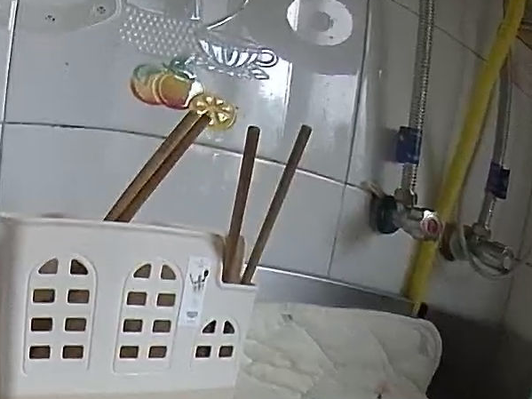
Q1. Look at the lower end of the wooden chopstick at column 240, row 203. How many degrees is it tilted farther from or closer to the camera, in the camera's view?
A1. Farther from the camera by 33 degrees.

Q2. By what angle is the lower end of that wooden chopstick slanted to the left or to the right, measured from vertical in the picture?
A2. To the left by 10 degrees.

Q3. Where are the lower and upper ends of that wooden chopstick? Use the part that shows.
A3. column 226, row 282 and column 253, row 125

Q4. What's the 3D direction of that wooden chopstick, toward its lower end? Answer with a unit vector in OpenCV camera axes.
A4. (-0.20, 0.83, 0.52)

